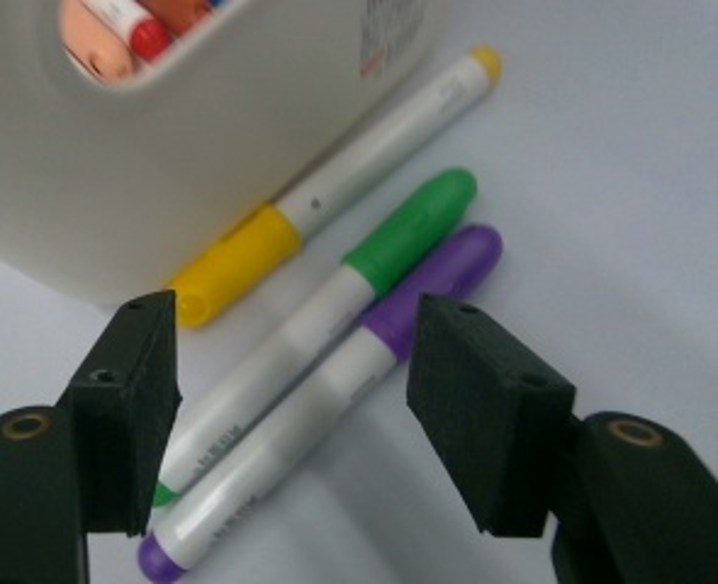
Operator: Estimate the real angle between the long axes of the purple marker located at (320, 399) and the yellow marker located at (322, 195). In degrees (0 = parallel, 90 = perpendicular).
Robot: 7°.
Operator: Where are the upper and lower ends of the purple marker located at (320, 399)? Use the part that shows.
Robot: (486, 226) and (147, 577)
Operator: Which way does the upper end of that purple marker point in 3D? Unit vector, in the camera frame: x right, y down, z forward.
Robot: [0.67, -0.70, 0.24]
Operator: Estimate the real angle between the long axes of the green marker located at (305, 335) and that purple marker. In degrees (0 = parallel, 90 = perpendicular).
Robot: 1°.
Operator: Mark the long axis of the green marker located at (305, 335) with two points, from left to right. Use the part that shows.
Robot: (145, 494) and (469, 172)
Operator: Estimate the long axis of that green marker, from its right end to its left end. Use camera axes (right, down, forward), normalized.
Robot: [-0.68, 0.69, -0.24]
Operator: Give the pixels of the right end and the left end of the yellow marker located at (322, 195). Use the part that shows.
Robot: (498, 56) and (171, 313)
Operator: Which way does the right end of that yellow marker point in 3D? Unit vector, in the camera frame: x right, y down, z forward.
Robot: [0.73, -0.62, 0.30]
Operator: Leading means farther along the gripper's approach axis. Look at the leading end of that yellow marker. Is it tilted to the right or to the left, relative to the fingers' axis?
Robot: Right.
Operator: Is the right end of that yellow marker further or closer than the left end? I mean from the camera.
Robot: Further.
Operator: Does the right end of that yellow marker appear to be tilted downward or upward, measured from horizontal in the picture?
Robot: Up.
